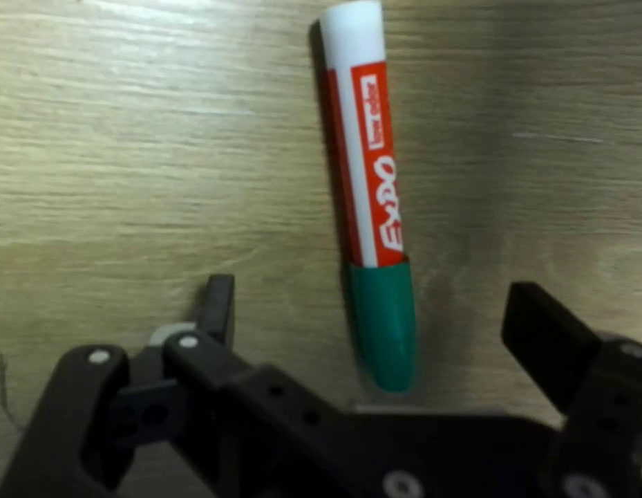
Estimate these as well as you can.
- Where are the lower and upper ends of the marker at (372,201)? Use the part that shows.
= (394,391) and (348,2)
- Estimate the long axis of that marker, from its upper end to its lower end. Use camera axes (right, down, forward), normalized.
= x=0.14, y=0.93, z=0.33
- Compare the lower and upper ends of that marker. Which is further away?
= Lower.
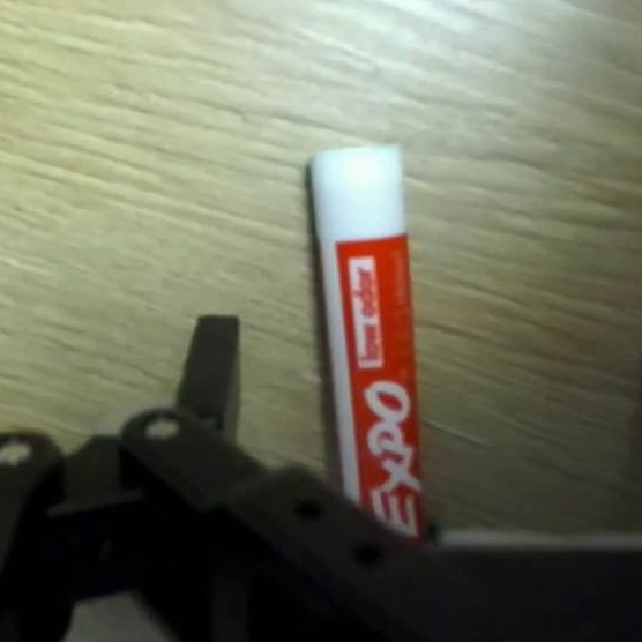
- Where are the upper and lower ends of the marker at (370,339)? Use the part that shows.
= (354,148) and (387,538)
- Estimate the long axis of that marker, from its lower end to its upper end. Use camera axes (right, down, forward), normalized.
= x=-0.09, y=-0.99, z=-0.14
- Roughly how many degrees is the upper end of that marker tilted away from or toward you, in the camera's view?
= 10 degrees toward.
